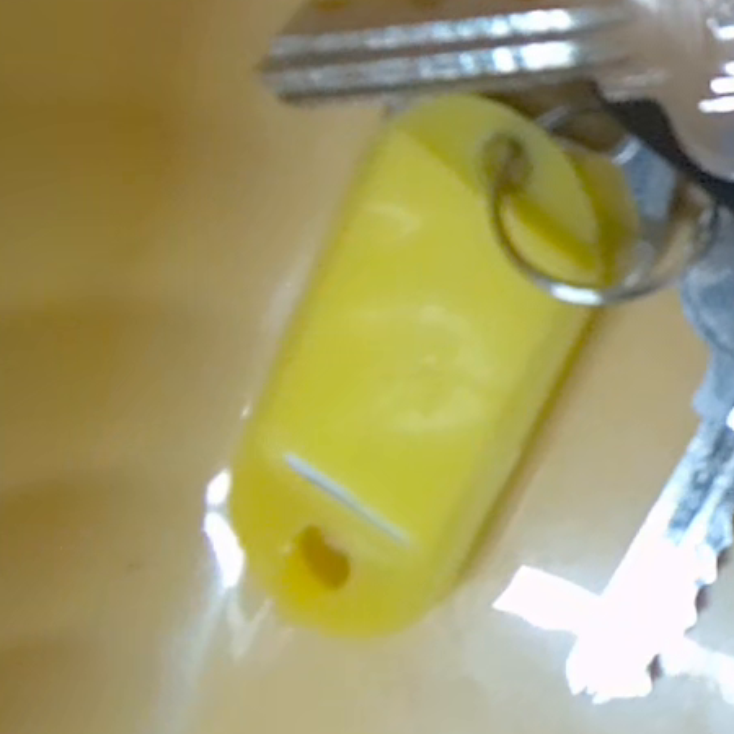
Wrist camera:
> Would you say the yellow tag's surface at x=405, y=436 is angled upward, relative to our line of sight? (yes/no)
no
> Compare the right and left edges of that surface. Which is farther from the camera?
left
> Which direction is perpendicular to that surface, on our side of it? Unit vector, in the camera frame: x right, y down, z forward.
[-0.48, 0.28, -0.83]
